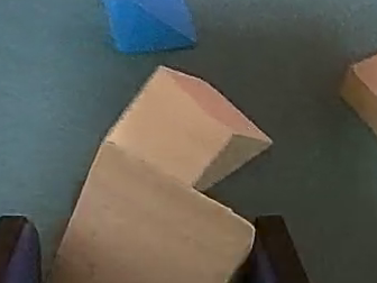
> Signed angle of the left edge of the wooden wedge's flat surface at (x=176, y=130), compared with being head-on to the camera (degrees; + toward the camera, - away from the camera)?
-30
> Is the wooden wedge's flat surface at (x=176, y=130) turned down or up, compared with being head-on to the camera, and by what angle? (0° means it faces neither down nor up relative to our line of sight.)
up by 6 degrees
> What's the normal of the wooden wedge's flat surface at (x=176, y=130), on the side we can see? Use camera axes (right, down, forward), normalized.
[-0.48, -0.07, -0.87]
